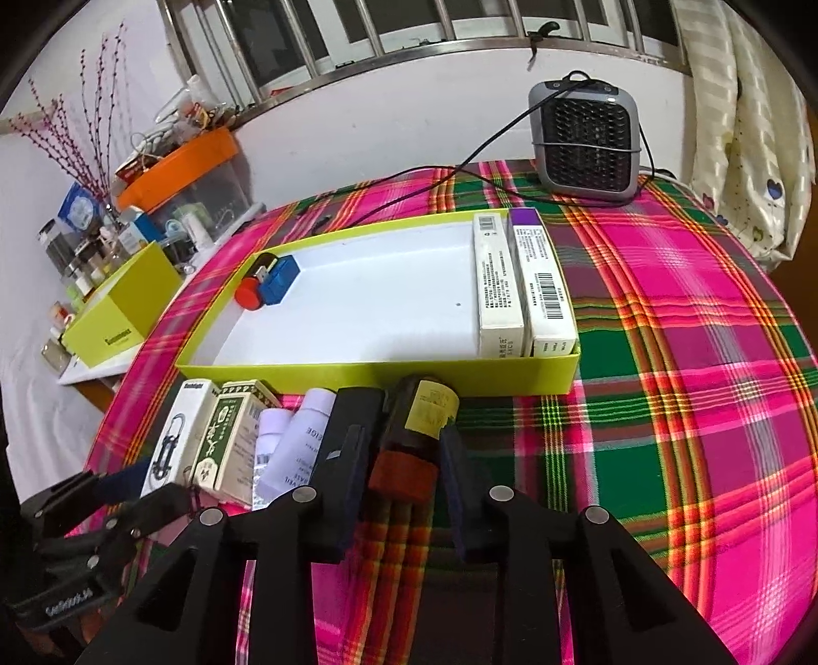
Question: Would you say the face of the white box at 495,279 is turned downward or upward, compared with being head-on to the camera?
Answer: up

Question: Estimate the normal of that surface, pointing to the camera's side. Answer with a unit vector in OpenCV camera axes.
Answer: (-0.21, -0.67, -0.71)

